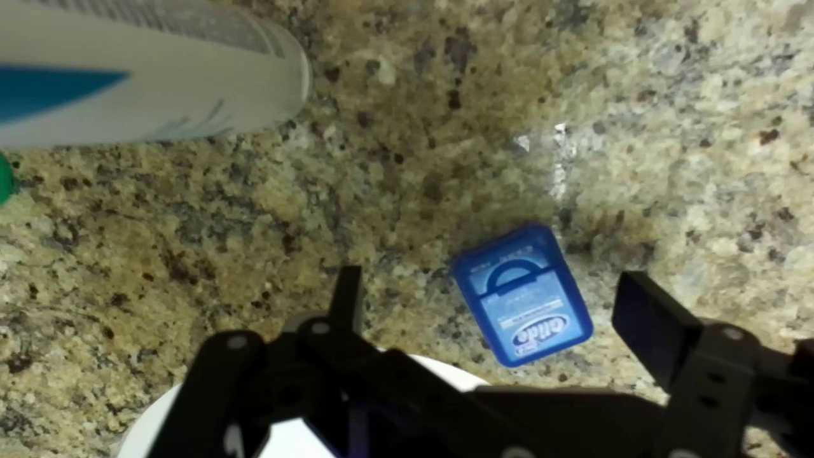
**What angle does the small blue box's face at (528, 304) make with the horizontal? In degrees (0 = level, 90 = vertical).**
0 degrees

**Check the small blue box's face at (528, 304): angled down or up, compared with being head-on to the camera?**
Down

